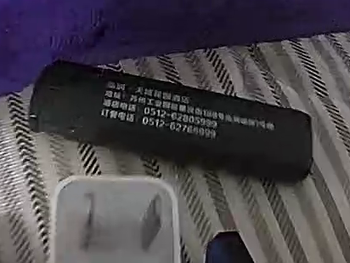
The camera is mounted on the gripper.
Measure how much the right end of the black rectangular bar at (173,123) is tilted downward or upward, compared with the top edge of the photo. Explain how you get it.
Ends: right (315,155); left (31,92)
Result: 12 deg down
